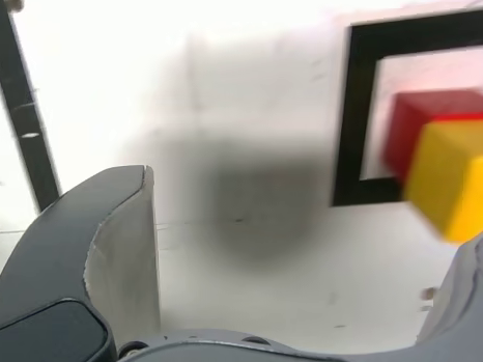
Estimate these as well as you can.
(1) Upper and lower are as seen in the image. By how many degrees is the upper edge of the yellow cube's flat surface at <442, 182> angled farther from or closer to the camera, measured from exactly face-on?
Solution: Farther from the camera by 1 deg
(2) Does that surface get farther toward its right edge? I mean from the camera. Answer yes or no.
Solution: No
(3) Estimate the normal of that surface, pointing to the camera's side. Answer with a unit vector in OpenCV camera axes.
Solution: [-1.00, 0.00, -0.06]
